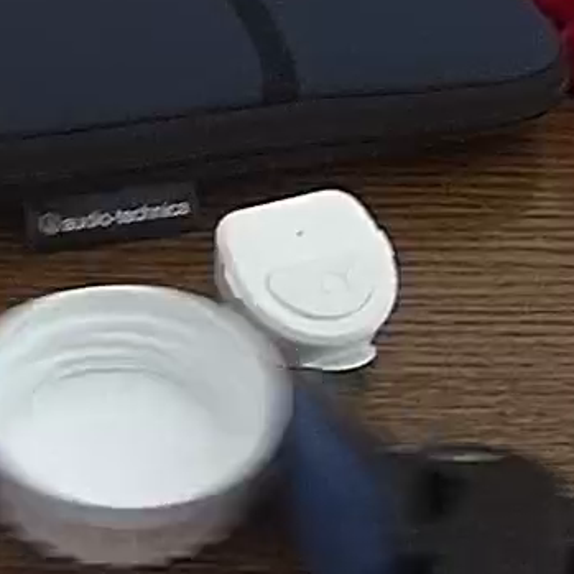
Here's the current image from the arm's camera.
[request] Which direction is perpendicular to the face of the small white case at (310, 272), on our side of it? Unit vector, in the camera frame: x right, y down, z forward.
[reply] (0.23, -0.56, -0.80)
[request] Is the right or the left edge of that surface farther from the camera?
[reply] the right edge
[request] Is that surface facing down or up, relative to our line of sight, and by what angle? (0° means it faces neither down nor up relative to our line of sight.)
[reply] up by 36 deg
